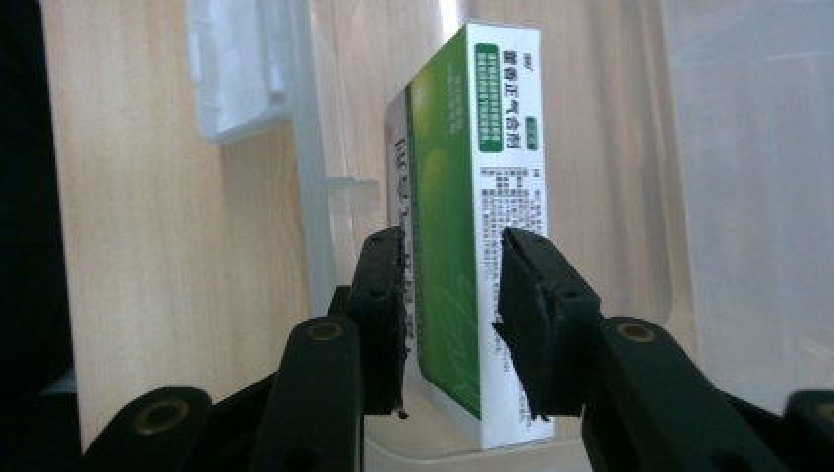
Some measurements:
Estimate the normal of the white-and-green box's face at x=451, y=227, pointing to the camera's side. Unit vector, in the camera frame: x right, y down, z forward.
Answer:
(-0.94, 0.03, -0.35)
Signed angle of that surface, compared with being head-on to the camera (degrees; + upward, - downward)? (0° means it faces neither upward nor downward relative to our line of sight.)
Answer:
-3
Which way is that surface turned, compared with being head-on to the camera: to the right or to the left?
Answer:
Left
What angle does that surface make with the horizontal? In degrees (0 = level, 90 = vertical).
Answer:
73 degrees
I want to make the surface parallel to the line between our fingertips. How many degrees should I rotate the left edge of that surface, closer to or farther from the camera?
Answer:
Turn it 70 degrees closer to the camera
